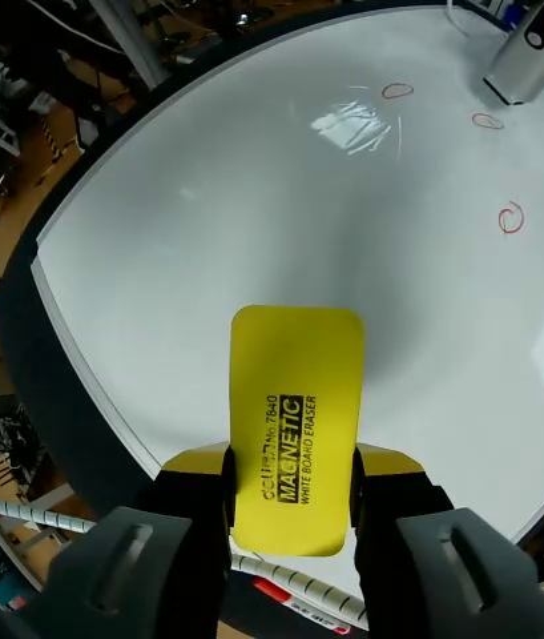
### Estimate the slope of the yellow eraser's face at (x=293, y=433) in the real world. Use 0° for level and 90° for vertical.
2°

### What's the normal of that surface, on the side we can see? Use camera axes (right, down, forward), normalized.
[-0.13, -0.10, -0.99]

